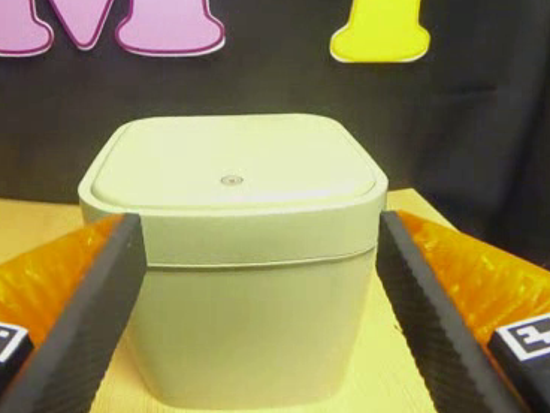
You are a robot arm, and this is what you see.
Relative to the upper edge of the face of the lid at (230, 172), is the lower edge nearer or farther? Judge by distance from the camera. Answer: Nearer.
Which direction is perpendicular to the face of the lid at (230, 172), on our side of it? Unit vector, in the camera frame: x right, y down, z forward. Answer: [-0.01, -0.88, -0.48]
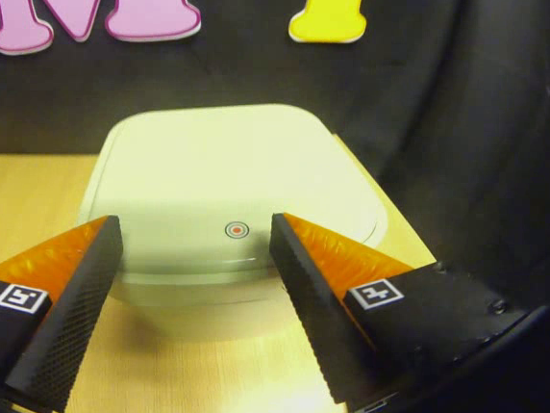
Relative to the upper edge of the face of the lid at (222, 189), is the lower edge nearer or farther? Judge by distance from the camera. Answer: Nearer.
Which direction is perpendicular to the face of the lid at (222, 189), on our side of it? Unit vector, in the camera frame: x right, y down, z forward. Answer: [0.10, -0.65, -0.75]
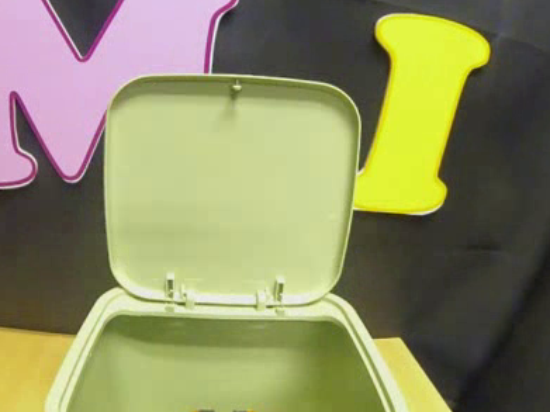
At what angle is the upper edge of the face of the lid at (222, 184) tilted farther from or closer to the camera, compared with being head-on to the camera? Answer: 14° closer.
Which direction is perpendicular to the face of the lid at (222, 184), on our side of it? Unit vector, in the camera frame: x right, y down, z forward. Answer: [0.09, 0.29, -0.95]
